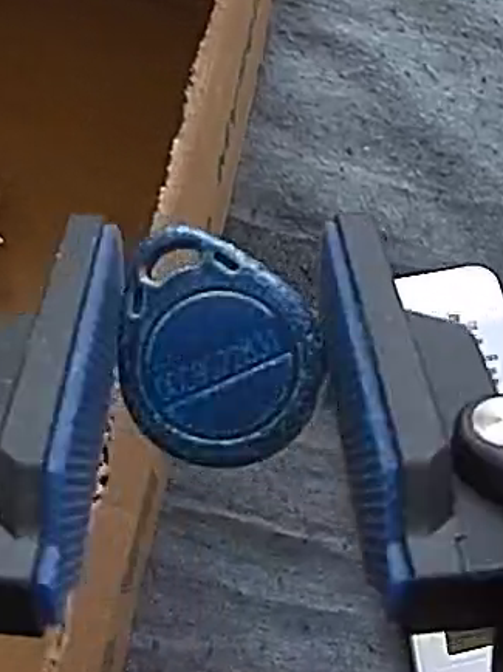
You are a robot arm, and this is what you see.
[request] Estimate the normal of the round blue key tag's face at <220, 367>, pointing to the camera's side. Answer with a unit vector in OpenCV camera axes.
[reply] x=0.06, y=0.13, z=-0.99
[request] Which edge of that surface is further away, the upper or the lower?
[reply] The lower edge
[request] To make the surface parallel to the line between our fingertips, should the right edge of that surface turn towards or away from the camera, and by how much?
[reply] Turn it 2 degrees towards the camera
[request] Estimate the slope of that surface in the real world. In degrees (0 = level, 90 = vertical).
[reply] 19 degrees
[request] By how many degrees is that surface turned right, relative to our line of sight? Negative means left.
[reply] 2
